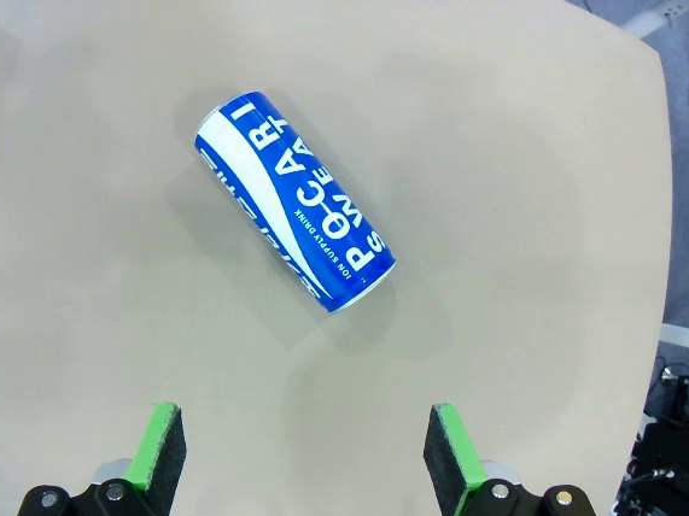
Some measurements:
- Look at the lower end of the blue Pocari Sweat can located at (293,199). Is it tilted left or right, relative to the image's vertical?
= Right
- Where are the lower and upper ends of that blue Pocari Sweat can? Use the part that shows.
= (365,293) and (219,106)
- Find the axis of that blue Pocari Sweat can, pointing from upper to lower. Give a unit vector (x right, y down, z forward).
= [0.61, 0.79, 0.05]
